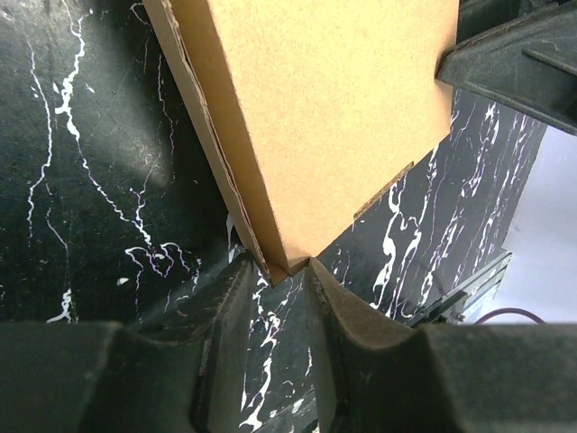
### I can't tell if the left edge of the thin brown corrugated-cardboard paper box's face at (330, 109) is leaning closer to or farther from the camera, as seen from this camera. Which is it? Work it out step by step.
Normal (right, down, forward): [0.69, 0.32, -0.64]
Result: Closer to the camera

